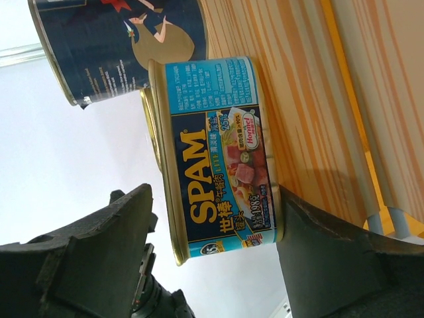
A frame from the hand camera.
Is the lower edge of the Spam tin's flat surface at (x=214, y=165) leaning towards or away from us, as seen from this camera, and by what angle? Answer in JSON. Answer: {"direction": "towards", "degrees": 1}
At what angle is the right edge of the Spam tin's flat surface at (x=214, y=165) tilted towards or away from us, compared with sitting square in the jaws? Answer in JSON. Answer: {"direction": "away", "degrees": 3}
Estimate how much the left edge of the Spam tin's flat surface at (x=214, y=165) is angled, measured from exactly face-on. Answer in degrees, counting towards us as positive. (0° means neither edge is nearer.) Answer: 3
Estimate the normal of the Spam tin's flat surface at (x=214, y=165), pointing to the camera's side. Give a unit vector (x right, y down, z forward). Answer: [0.05, -0.04, -1.00]
